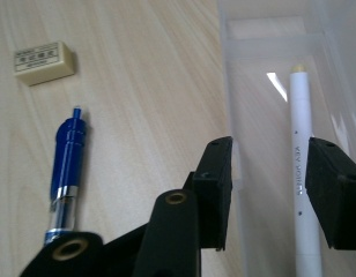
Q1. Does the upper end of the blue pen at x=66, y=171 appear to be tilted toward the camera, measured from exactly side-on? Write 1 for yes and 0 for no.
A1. 0

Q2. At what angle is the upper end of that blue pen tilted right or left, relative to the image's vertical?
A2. Right by 7°.

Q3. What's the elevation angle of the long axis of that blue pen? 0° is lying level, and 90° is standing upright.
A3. 1°.

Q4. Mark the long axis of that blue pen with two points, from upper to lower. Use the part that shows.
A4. x=74, y=106 and x=58, y=242

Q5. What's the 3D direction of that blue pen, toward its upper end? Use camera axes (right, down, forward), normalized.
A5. x=-0.05, y=-0.92, z=0.39

